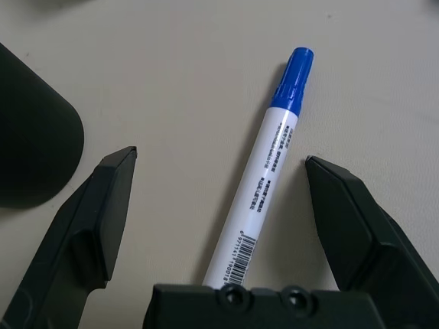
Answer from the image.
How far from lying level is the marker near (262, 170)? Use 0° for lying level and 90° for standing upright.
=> 2 degrees
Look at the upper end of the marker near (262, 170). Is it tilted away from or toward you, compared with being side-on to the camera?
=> Away
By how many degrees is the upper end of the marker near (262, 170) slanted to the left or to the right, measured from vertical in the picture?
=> 19 degrees right
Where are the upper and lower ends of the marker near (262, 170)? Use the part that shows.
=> (304, 47) and (219, 292)
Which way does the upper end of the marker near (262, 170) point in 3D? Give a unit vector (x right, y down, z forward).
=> (0.35, -0.91, 0.21)
